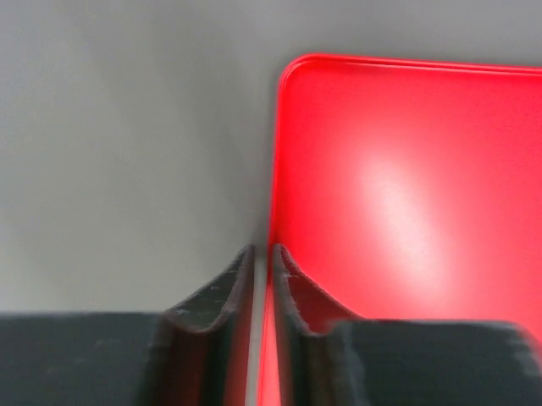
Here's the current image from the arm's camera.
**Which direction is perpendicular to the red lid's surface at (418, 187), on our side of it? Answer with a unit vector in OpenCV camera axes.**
x=-0.04, y=0.23, z=-0.97

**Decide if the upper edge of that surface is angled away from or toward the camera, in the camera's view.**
toward the camera

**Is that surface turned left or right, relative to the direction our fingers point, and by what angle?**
4° left

